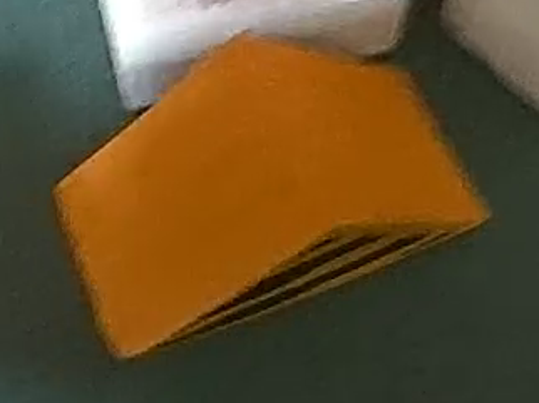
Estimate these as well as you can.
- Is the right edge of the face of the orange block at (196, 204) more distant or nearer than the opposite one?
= nearer
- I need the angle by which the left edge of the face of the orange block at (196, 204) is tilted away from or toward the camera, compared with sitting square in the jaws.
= away by 26°
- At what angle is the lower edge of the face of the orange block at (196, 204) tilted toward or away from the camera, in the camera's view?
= 0°
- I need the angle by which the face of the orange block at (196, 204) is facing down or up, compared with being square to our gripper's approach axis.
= up by 34°
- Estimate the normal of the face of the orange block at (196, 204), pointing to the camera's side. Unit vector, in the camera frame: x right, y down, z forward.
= (-0.42, 0.01, -0.91)
